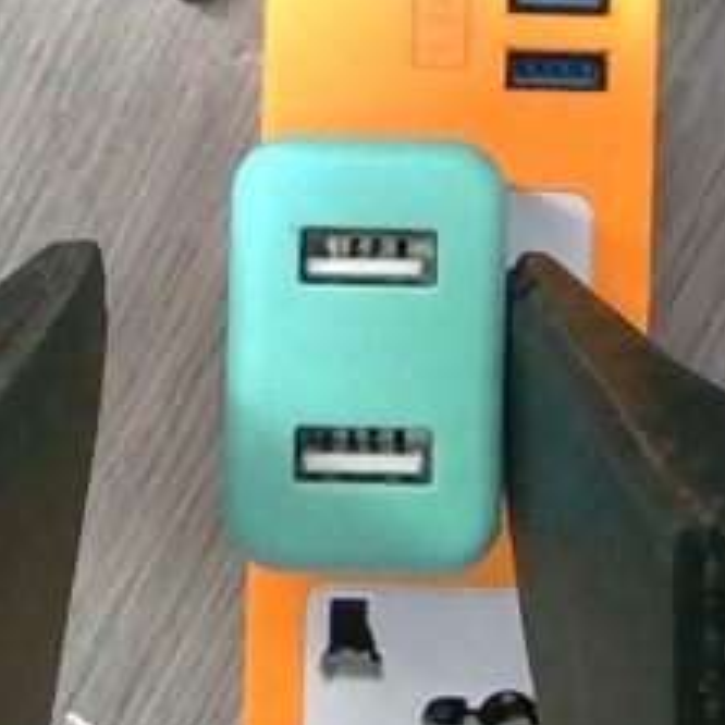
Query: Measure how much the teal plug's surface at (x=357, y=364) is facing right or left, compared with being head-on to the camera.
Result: Right by 1 degree.
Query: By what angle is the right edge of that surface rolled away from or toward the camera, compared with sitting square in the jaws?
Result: Toward by 1 degree.
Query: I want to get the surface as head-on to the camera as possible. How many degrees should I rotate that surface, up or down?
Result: Turn it up by 6 degrees.
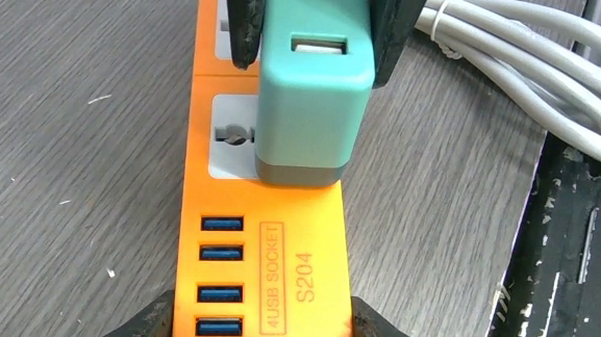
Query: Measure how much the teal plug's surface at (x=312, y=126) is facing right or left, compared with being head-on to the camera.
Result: Right by 4 degrees.
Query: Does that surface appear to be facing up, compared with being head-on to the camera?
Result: No.
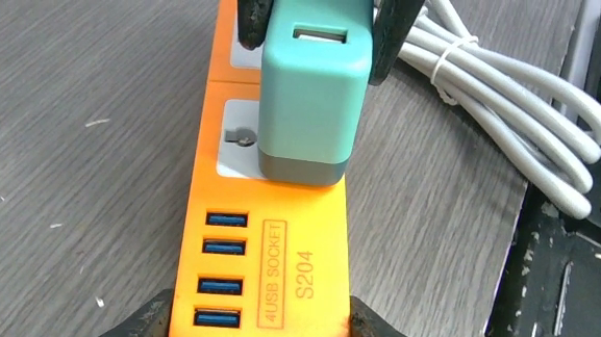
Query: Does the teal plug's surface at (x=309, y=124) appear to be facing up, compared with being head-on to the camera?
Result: No.
